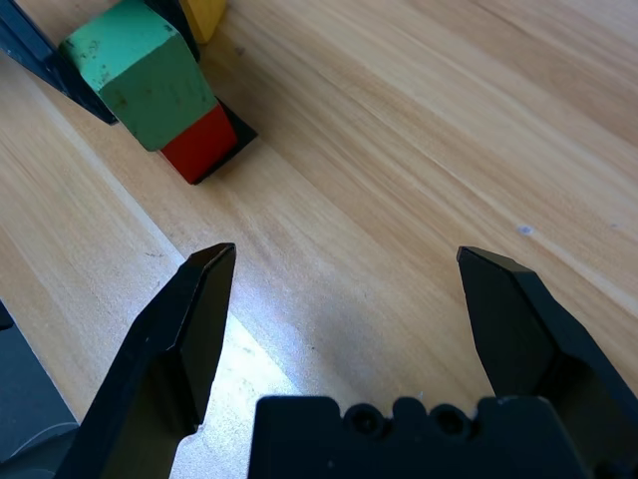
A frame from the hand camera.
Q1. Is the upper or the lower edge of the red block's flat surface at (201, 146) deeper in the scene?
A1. Lower.

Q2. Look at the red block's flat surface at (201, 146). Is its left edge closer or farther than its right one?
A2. Closer.

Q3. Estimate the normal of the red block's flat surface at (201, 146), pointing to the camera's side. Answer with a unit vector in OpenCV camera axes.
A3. [0.71, 0.63, -0.33]

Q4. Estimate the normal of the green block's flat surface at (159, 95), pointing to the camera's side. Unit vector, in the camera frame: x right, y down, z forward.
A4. [0.66, 0.66, -0.36]

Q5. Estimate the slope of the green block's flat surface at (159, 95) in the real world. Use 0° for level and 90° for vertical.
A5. 87°.

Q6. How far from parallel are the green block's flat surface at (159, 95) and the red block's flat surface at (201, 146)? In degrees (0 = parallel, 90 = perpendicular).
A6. 4°.

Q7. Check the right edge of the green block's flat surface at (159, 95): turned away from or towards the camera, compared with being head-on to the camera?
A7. Away.

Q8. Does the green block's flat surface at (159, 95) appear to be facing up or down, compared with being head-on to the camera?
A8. Down.

